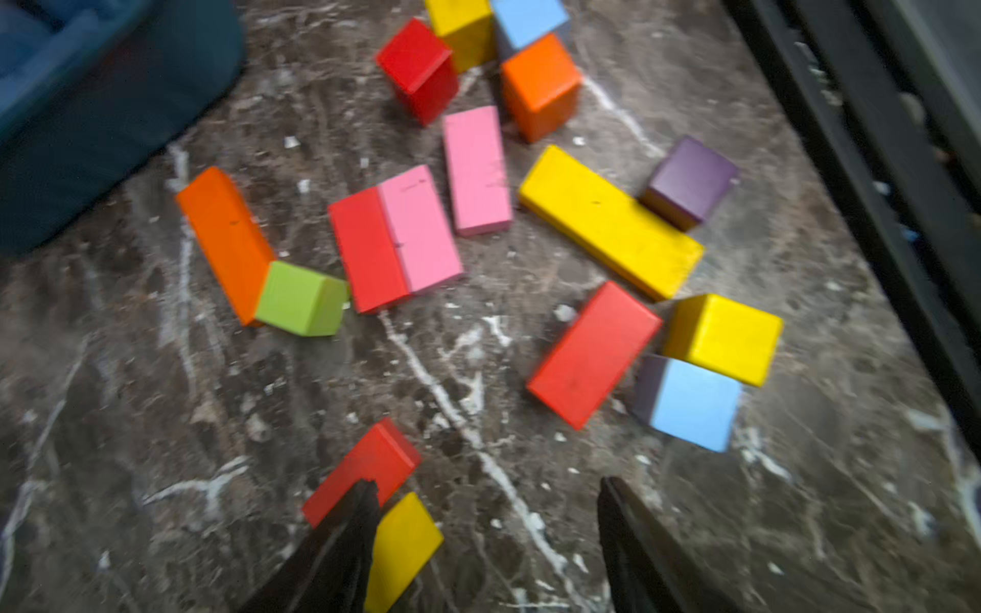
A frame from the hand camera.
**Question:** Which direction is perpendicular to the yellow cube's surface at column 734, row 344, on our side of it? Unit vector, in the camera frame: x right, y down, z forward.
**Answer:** (-0.11, -0.06, -0.99)

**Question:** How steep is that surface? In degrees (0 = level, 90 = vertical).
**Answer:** 0°

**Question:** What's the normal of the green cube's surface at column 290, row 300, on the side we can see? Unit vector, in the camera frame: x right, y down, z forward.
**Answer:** (-0.11, -0.06, -0.99)

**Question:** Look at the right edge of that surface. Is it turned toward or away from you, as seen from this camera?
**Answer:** toward

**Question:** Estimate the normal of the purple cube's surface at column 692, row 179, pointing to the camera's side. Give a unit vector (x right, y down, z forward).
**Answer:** (-0.09, -0.05, -0.99)

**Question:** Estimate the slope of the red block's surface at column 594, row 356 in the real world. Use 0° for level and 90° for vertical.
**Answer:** 0°

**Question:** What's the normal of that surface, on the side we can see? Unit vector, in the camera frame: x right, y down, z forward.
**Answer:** (-0.10, -0.06, -0.99)

